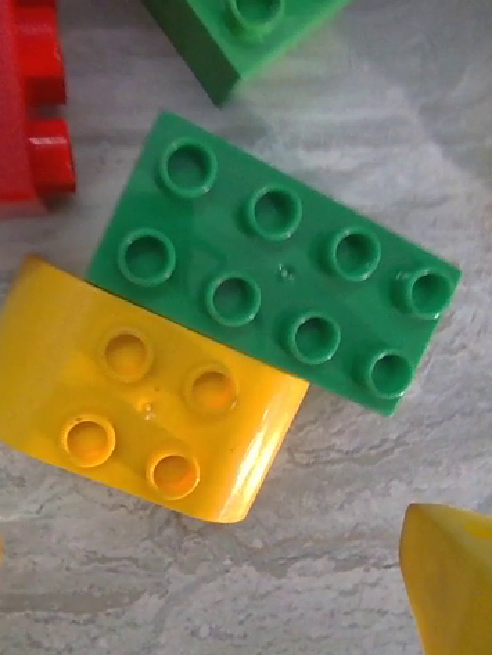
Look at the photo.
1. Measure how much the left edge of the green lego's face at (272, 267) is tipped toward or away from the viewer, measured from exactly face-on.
15 degrees toward the viewer.
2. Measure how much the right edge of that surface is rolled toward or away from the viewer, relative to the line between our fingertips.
8 degrees away from the viewer.
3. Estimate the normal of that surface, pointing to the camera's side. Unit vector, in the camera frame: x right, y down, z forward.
(0.22, 0.14, -0.97)
